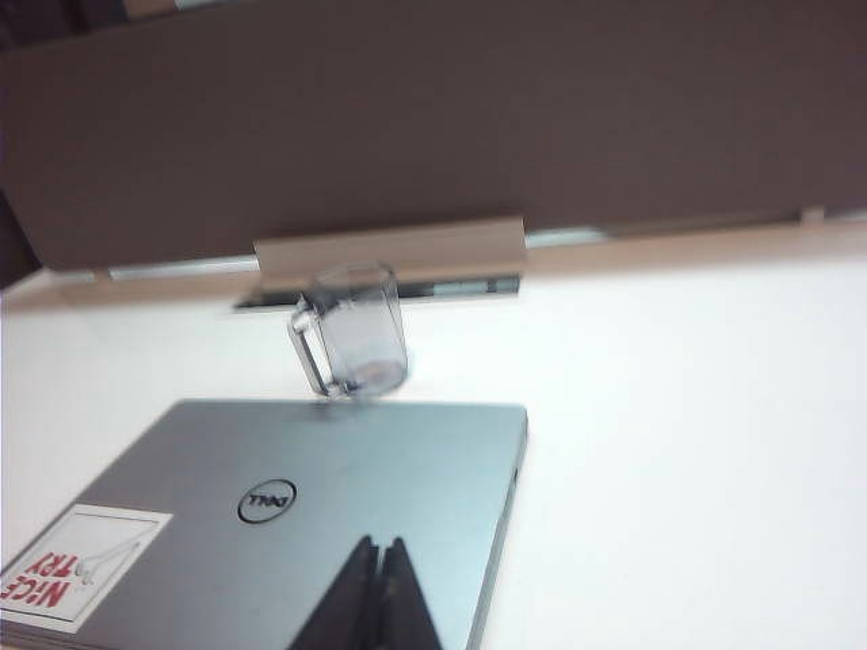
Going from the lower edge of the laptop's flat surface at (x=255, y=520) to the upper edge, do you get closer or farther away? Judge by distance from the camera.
Farther away
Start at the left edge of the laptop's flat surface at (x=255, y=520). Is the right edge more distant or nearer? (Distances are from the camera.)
Nearer
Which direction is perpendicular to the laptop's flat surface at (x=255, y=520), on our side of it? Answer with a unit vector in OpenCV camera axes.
x=-0.18, y=-0.87, z=-0.47
